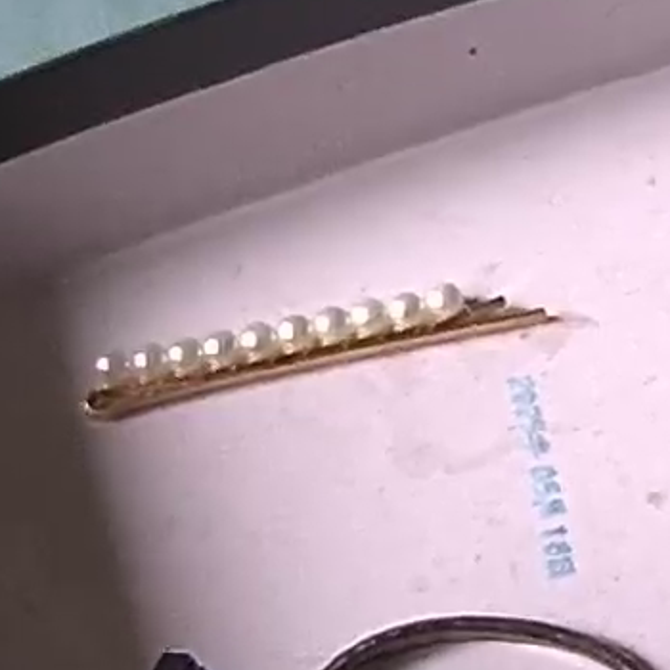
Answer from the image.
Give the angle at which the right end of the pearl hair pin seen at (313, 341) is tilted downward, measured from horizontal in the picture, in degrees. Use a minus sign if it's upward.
-12
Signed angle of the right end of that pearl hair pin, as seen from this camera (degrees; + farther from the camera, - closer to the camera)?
-1
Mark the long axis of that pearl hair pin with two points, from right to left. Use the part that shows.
(549, 293) and (79, 390)
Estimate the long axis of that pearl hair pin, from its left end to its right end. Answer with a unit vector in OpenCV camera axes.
(0.98, -0.20, 0.01)
